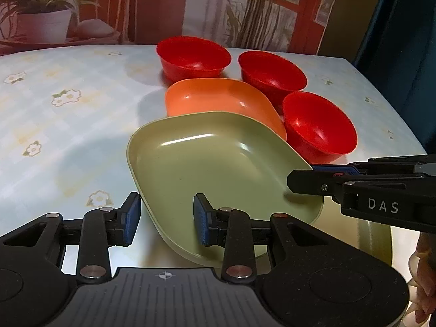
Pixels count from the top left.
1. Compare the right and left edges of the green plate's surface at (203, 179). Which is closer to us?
The left edge.
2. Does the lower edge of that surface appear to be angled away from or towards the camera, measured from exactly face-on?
Towards the camera.
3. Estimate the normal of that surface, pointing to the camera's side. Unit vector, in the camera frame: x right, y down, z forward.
x=0.26, y=-0.66, z=-0.70
